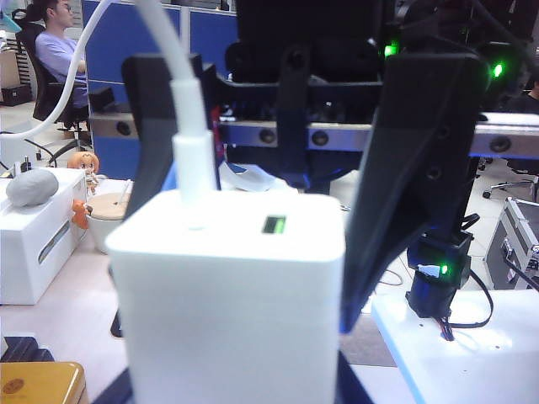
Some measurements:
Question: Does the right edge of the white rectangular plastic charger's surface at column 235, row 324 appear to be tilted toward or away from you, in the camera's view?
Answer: Toward

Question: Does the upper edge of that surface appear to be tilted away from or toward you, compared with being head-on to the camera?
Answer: Toward

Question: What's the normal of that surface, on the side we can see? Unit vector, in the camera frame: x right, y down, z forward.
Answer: (-0.10, 0.38, -0.92)

